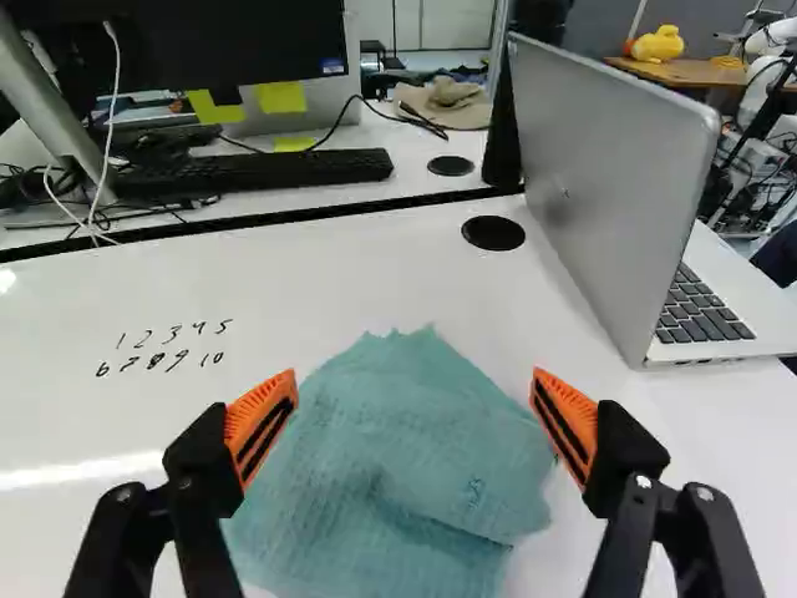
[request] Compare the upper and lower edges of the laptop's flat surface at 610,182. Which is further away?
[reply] lower
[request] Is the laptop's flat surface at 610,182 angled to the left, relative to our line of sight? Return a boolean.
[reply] true
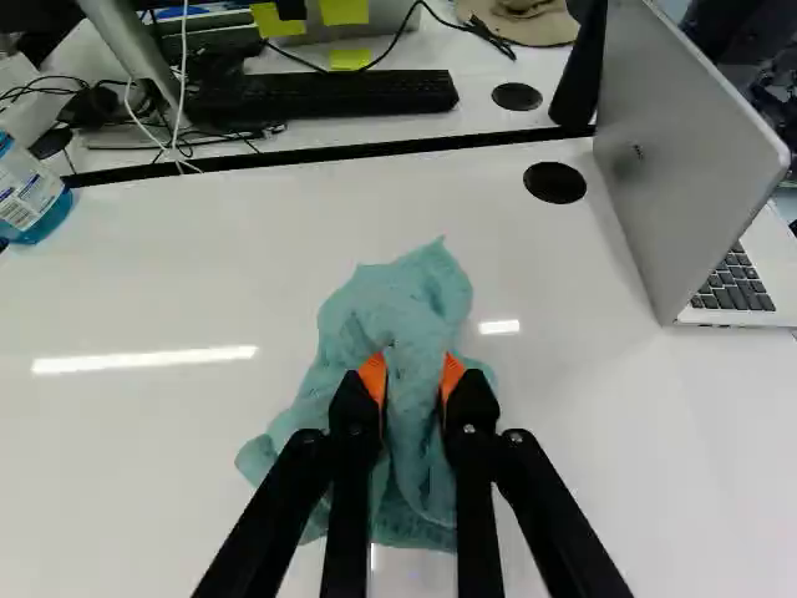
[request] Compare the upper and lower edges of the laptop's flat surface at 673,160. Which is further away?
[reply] lower
